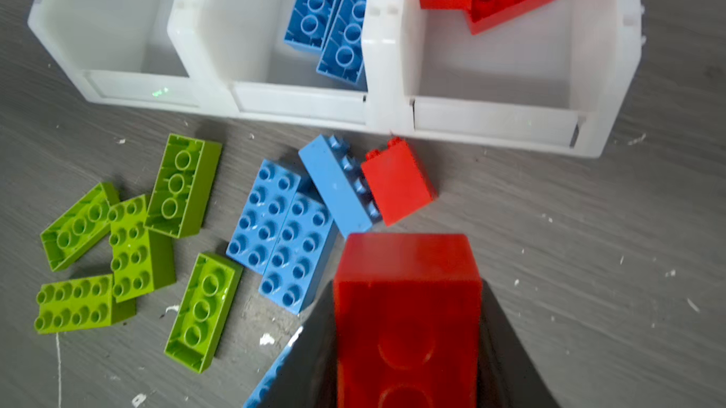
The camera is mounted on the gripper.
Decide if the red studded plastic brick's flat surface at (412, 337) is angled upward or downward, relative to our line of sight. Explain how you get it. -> Normal (right, down, forward): x=-0.11, y=0.39, z=-0.91
Result: downward
